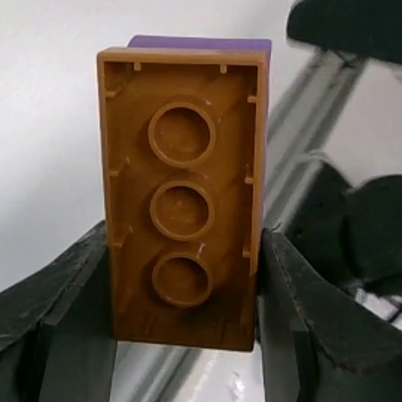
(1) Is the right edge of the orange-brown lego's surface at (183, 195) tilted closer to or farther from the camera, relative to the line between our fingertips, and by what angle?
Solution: 4° closer to the camera.
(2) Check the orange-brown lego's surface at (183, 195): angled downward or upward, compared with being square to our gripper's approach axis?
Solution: Upward.
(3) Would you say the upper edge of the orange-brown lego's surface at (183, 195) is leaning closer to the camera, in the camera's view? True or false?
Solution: True.
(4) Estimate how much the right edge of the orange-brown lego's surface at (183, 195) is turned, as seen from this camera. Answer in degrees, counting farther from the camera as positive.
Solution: -7
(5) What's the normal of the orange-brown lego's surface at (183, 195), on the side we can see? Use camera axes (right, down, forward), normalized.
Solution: (-0.09, 0.34, -0.94)
